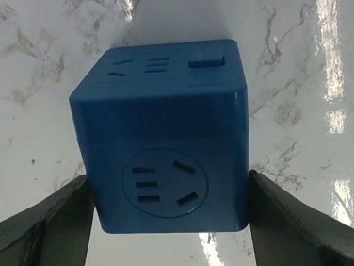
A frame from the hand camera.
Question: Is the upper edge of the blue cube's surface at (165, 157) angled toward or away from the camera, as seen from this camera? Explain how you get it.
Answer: Normal (right, down, forward): x=-0.08, y=0.48, z=-0.87
Result: toward

